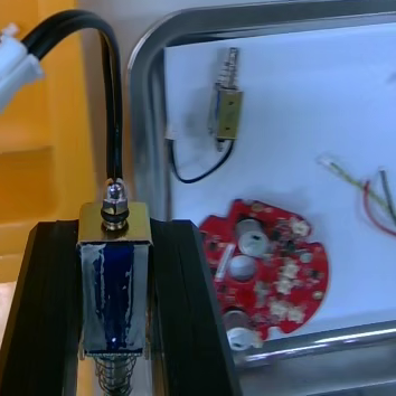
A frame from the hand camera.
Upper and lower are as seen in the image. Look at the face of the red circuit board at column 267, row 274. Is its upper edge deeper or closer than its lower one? Closer.
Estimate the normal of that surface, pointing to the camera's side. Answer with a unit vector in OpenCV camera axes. (0.04, 0.44, -0.90)
